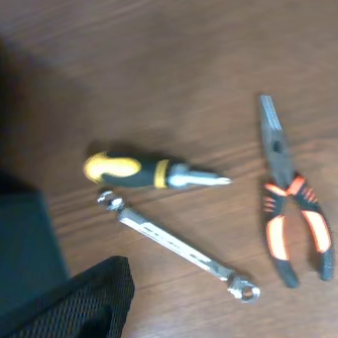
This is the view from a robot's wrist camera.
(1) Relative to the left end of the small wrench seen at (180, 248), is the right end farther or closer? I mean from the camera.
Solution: closer
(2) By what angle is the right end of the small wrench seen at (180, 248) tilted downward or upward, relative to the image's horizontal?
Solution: downward by 31°
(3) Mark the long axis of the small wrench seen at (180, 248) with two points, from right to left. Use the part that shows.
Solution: (259, 295) and (97, 196)
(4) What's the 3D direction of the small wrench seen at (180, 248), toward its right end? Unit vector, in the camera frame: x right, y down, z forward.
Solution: [0.80, 0.52, -0.30]
